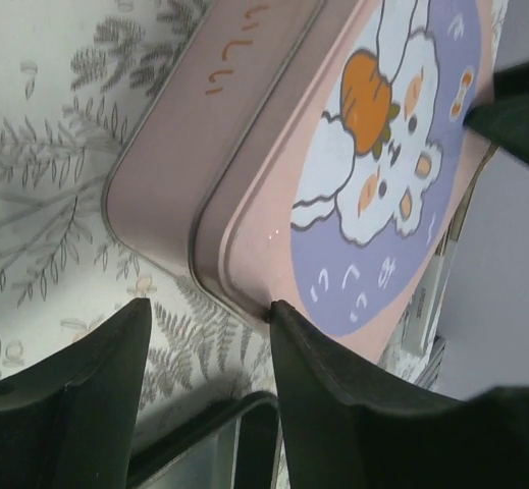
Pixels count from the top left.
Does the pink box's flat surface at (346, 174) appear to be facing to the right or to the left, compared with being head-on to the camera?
To the right
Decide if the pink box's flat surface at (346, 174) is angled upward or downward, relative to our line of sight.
Downward
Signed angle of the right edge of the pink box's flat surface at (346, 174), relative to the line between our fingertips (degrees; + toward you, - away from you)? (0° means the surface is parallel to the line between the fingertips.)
-46
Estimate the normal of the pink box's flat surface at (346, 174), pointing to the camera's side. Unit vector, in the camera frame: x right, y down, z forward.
(0.78, 0.29, -0.56)
